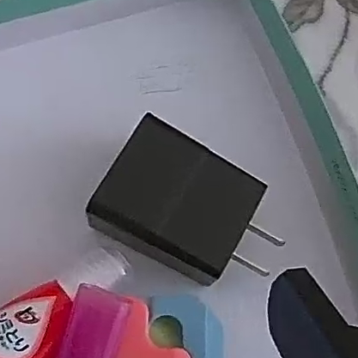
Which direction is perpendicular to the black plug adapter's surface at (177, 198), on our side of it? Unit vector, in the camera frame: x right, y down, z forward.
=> x=0.13, y=-0.28, z=-0.95
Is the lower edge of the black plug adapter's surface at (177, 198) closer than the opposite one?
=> yes
